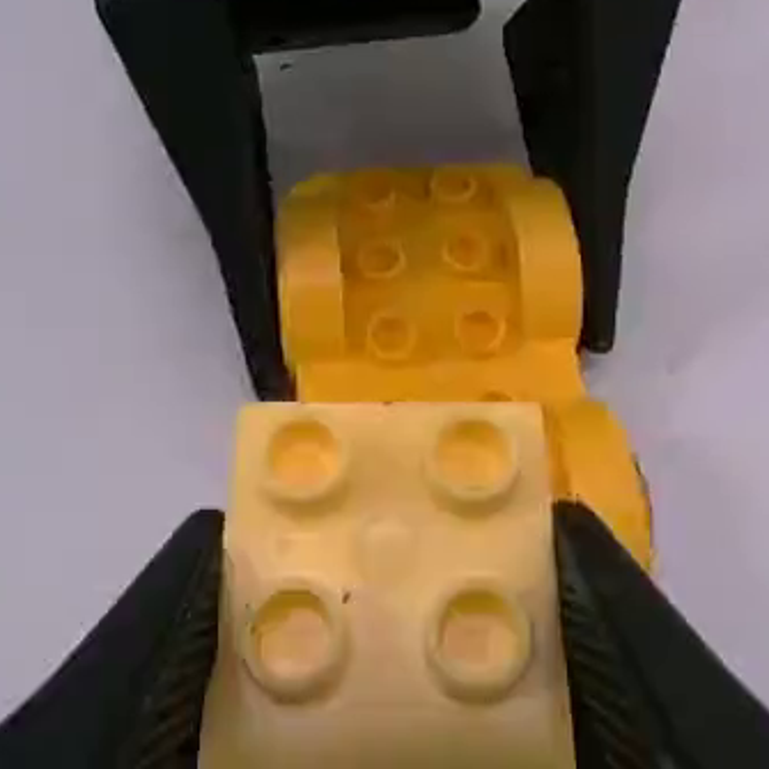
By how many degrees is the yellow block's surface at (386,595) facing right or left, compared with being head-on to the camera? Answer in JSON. {"direction": "left", "degrees": 1}
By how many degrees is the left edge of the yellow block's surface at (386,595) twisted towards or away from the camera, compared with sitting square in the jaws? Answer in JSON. {"direction": "none", "degrees": 0}
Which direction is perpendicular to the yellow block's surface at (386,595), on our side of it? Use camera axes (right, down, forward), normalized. x=-0.02, y=-0.34, z=-0.94
